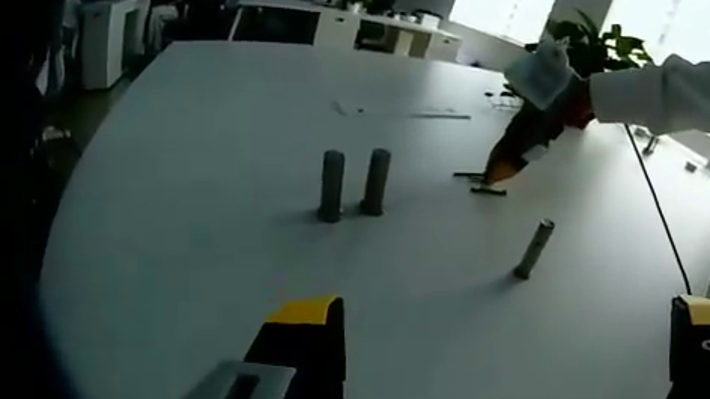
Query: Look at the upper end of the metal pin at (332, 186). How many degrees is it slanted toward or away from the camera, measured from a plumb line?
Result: 3 deg away from the camera
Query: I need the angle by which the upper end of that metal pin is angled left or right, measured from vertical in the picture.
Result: 5 deg right
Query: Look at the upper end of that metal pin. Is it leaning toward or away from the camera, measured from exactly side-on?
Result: Toward the camera
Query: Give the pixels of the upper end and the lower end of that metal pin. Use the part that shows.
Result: (335, 150) and (329, 222)
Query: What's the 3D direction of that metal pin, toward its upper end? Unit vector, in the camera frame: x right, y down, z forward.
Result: (0.11, -0.83, -0.54)
